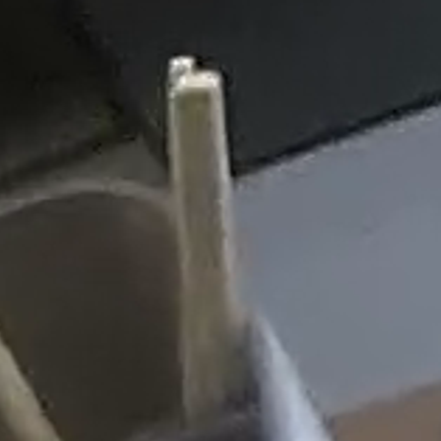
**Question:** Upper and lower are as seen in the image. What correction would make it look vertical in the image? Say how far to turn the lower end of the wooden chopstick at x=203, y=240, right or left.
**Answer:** turn it left by 3 degrees

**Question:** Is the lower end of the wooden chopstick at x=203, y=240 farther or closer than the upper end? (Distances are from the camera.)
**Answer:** farther

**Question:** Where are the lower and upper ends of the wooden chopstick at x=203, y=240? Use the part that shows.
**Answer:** x=215, y=420 and x=194, y=59

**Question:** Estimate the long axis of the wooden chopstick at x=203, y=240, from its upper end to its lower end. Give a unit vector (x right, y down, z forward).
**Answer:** [0.05, 0.84, 0.54]

